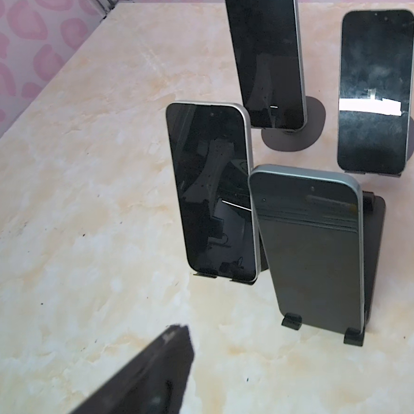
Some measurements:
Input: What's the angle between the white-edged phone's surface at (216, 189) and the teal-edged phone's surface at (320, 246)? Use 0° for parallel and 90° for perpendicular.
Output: 16 degrees.
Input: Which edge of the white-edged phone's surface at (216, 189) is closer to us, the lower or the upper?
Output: Upper.
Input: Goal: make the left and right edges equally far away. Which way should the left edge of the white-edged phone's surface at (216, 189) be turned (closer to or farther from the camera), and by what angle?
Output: Turn it closer to the camera by 36 degrees.
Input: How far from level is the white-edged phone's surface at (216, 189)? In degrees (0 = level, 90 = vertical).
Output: 49 degrees.
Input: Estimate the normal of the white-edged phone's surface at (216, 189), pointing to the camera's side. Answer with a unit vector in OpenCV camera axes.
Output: x=-0.57, y=0.40, z=-0.72
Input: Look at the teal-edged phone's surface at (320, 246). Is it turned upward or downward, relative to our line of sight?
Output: Down.
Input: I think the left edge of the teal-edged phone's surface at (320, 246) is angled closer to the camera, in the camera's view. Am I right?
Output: Nope.
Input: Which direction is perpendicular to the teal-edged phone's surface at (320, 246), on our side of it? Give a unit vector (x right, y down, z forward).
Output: x=-0.54, y=0.63, z=-0.55
